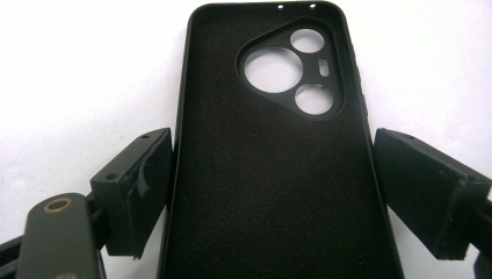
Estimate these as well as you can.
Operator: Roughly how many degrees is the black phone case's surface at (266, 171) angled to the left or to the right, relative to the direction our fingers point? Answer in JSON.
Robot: {"direction": "left", "degrees": 1}
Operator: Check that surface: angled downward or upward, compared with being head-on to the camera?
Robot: Up.
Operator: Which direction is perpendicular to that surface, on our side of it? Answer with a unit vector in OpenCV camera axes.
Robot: [-0.01, -0.43, -0.90]
